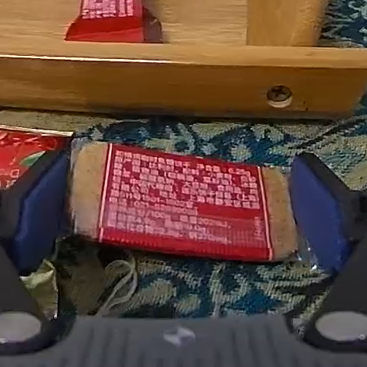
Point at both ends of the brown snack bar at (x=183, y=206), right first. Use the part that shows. (x=301, y=222) and (x=66, y=185)
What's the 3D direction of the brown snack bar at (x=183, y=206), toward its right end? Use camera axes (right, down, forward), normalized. [0.98, 0.16, 0.13]
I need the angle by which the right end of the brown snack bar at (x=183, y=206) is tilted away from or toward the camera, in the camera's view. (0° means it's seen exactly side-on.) 8° away
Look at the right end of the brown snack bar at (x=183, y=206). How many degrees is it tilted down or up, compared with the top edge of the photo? 9° down
